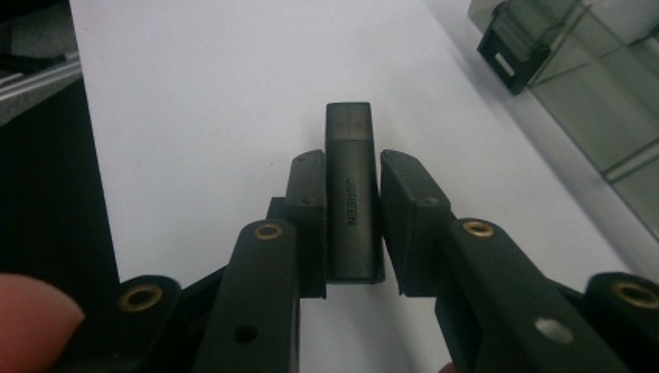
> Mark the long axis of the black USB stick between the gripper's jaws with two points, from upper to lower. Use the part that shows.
<347, 102> and <355, 283>
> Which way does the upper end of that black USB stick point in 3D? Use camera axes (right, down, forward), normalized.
x=-0.01, y=-0.90, z=0.43
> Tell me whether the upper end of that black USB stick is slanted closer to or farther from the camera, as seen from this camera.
Farther.
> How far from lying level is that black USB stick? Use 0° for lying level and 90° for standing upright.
3°.
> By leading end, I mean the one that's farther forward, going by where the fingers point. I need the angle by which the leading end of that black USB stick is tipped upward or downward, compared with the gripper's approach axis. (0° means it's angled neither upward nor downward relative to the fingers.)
Up by 48°.
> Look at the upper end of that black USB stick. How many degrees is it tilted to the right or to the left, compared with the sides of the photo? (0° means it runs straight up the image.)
Left by 2°.
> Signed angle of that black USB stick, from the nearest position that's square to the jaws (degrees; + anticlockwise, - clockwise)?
1
